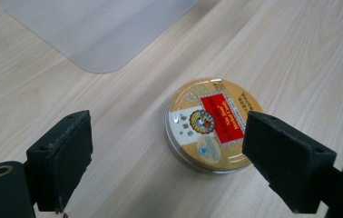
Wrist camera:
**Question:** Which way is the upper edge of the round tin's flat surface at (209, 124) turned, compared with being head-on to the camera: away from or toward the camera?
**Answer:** Away from the camera

